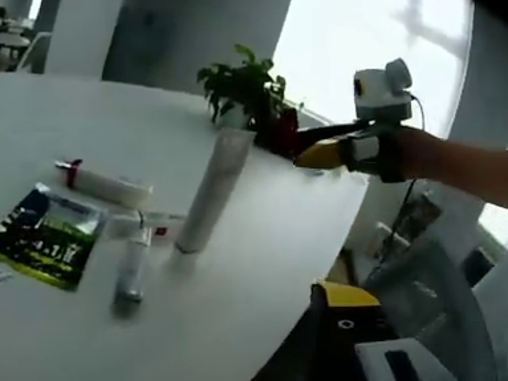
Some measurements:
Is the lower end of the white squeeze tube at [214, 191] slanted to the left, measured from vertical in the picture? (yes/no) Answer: yes
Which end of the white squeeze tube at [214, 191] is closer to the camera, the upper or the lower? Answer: upper
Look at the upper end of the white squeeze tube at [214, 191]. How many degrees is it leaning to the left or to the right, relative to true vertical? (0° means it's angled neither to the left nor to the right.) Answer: 0°
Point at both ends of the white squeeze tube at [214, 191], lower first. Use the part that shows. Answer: [185, 253] and [241, 127]
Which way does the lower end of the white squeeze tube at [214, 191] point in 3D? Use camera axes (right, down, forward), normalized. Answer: (-0.42, 0.85, 0.31)
